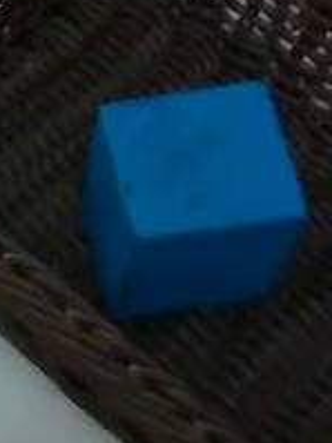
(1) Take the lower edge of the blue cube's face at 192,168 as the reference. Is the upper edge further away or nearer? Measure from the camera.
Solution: Further away
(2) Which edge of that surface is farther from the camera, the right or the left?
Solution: Right
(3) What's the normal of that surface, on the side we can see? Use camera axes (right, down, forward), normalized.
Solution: [0.18, -0.53, -0.83]
